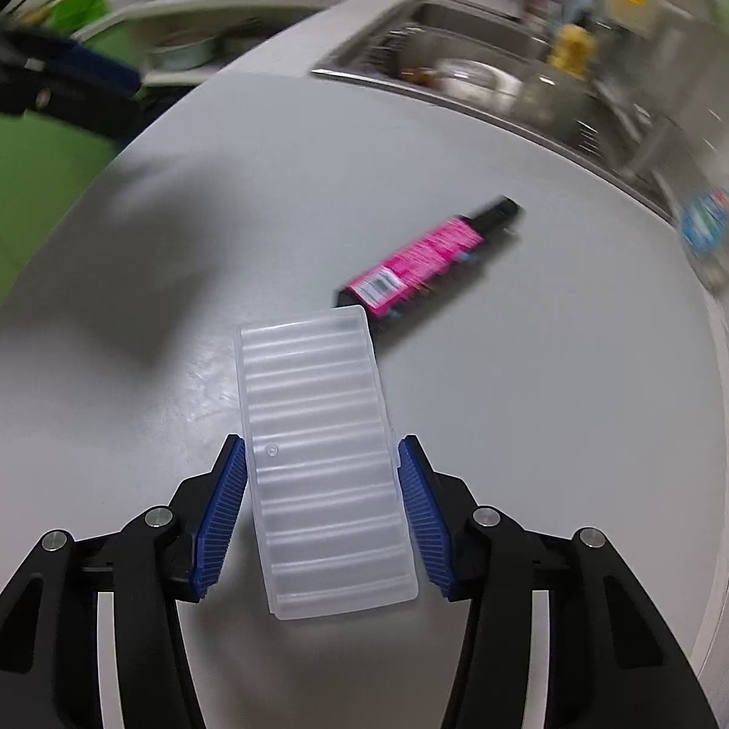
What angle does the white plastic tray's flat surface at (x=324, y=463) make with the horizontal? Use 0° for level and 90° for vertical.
3°
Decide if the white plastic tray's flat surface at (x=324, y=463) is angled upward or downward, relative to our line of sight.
Up
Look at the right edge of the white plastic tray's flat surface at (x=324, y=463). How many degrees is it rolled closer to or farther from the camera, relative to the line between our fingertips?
0°
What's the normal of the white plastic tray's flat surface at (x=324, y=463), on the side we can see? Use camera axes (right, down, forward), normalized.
x=0.10, y=-0.41, z=-0.91
